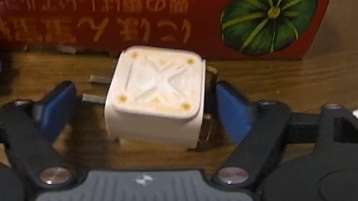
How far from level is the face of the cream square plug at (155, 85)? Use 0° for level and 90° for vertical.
2 degrees.
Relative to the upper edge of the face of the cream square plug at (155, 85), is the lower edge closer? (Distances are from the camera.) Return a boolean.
True
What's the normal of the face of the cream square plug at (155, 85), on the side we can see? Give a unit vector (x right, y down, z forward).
[0.06, -0.58, -0.81]
